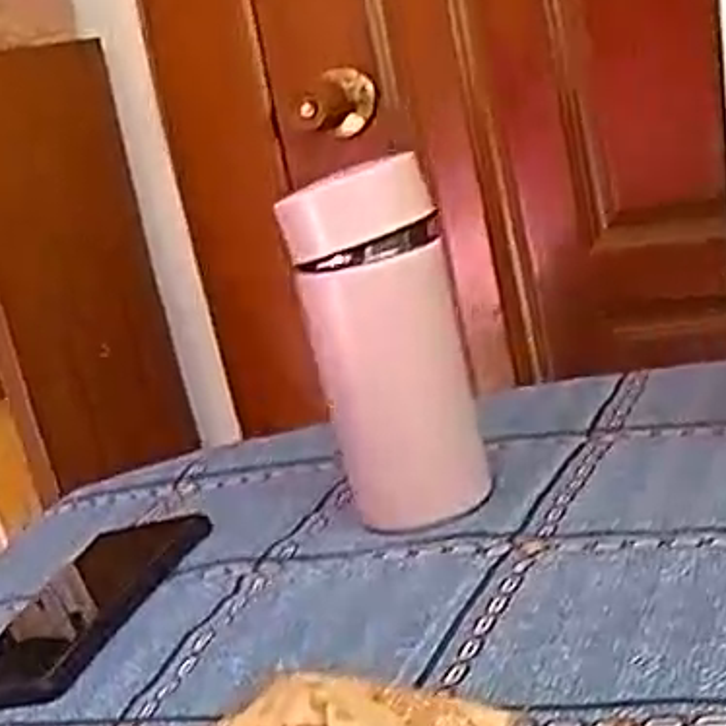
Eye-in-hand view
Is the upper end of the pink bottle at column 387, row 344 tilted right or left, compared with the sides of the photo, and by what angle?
12 degrees left

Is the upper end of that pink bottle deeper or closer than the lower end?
Closer

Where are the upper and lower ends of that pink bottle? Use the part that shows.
column 350, row 165 and column 428, row 524

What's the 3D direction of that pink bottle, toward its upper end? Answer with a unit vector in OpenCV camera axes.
(-0.23, -0.94, -0.25)

